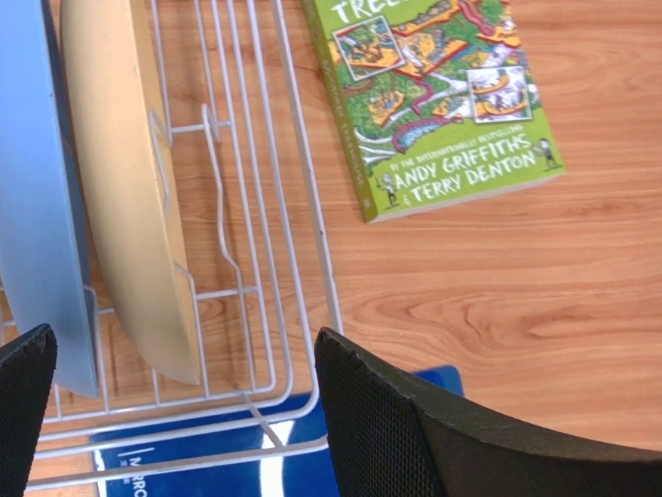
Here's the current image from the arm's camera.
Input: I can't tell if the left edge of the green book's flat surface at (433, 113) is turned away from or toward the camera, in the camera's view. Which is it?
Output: Toward the camera
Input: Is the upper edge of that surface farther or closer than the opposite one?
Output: Farther
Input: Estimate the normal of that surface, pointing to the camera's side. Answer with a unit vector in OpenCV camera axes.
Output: [0.29, -0.18, -0.94]
